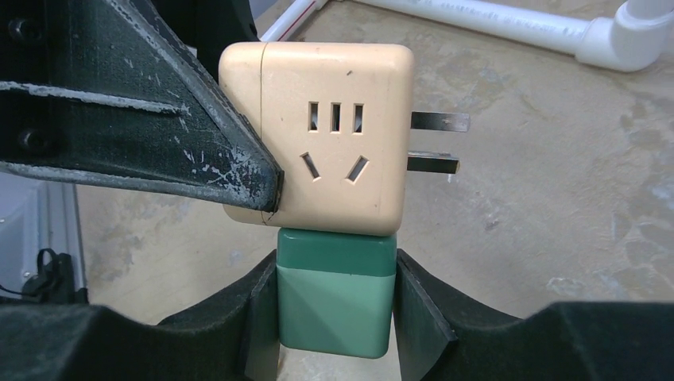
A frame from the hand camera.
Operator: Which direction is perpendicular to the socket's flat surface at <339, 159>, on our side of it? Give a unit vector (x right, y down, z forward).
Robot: [-0.14, 0.16, -0.98]
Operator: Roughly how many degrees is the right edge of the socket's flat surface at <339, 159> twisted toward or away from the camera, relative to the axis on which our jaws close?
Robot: toward the camera by 7 degrees
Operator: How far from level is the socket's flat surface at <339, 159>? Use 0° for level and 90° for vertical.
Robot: 40 degrees
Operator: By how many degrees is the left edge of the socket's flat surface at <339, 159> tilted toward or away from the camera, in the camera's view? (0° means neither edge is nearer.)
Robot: away from the camera by 7 degrees
